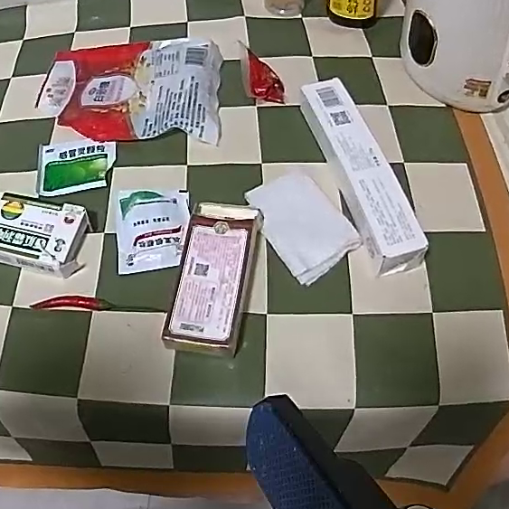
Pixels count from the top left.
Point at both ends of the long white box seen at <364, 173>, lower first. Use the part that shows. <408, 271> and <312, 79>
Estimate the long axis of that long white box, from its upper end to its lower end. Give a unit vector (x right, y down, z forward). [0.26, 0.82, -0.50]
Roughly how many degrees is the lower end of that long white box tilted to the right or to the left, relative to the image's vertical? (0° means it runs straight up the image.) 27° right
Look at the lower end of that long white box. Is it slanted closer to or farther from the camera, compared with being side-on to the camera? closer
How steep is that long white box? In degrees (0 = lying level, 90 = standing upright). 1°
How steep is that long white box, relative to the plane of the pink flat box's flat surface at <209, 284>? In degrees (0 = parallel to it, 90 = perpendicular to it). 0°
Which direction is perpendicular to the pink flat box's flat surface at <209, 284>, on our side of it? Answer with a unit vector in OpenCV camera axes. [0.02, -0.53, -0.85]
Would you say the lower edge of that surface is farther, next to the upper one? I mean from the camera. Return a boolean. false
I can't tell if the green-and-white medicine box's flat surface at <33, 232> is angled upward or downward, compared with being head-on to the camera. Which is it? up
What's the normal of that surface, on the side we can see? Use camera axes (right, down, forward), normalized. [0.07, -0.49, -0.87]
